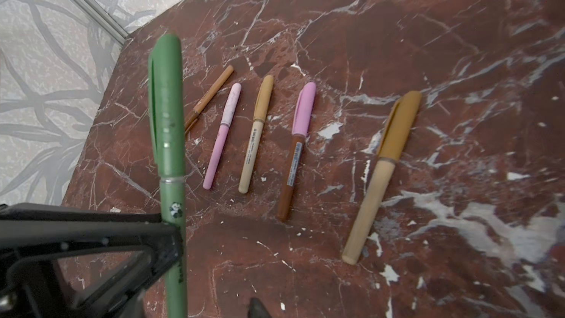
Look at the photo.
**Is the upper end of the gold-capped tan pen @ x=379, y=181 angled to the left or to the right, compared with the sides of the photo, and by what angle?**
20° right

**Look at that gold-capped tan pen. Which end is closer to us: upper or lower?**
Lower

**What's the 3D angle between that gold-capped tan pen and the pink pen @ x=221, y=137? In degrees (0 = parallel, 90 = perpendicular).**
10°

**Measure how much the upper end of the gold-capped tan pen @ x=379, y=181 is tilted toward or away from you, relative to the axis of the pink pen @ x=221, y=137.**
0°

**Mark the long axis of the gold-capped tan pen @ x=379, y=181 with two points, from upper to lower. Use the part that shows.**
x=412, y=90 and x=348, y=263

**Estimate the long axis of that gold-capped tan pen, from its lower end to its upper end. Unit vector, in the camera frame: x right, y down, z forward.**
(0.37, -0.89, 0.27)

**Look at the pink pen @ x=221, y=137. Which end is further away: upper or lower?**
Upper

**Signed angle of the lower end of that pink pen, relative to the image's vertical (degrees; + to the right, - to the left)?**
-16

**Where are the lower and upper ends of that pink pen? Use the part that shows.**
x=206, y=189 and x=237, y=82

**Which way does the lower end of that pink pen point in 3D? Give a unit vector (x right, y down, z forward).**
(-0.22, 0.92, -0.32)

